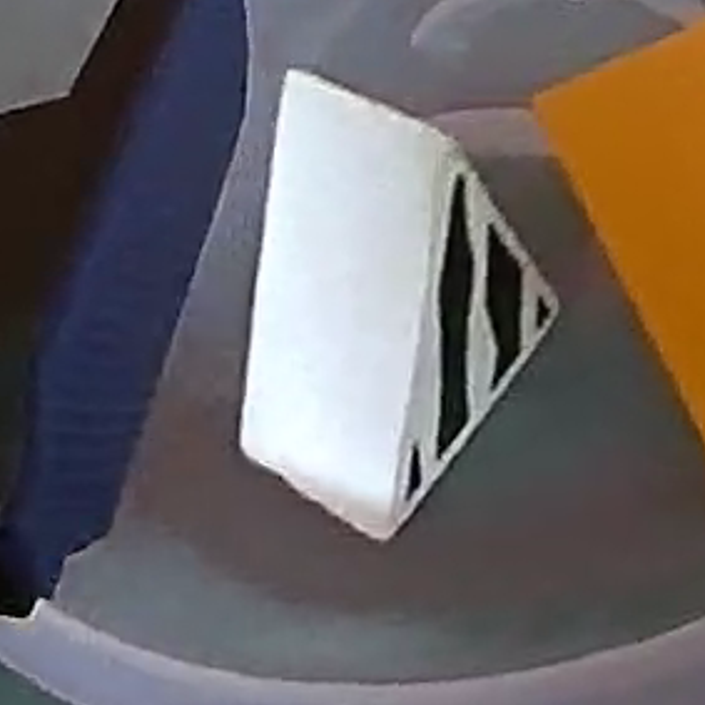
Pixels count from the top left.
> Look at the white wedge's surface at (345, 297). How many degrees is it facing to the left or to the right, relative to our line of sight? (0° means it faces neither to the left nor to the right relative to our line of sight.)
43° left.
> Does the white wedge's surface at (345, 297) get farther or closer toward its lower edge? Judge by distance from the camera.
Farther.
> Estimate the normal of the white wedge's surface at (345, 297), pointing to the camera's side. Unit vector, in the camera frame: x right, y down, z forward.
[-0.67, 0.22, -0.71]
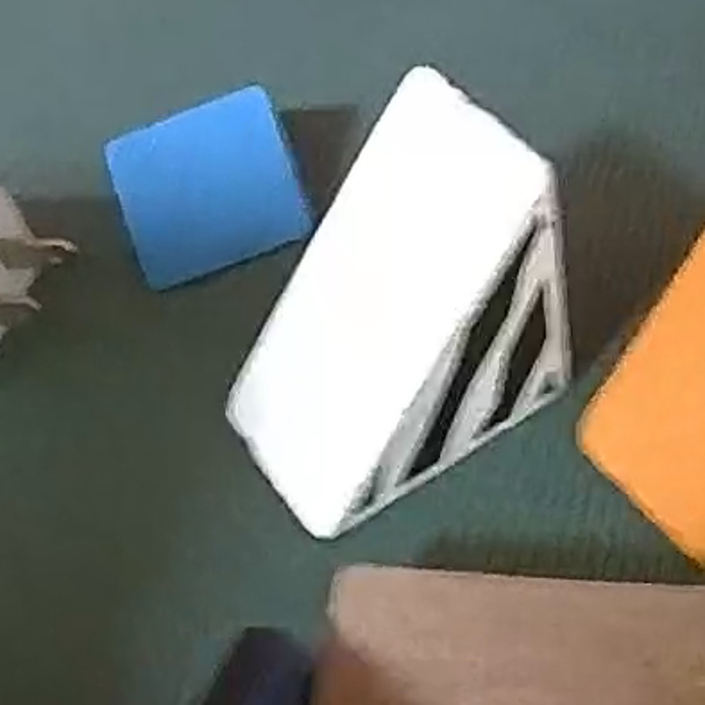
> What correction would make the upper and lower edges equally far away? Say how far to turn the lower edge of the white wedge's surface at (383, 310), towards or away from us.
Turn it 7° away from us.
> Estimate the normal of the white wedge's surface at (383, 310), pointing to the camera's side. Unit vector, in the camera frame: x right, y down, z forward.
[-0.70, -0.06, -0.71]
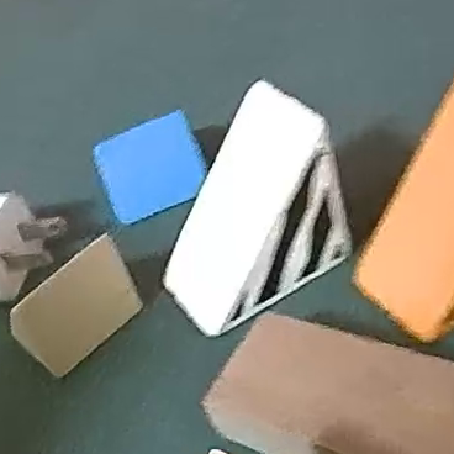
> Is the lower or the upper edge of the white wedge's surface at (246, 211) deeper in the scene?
Upper.
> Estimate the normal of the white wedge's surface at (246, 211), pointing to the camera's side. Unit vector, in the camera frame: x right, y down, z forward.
[-0.74, -0.15, -0.66]
